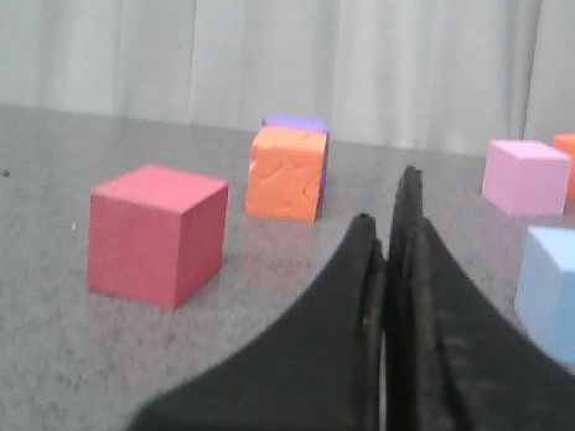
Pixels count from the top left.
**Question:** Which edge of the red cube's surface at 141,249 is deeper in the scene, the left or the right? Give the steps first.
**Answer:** Normal (right, down, forward): x=-0.36, y=0.31, z=-0.88
Result: left

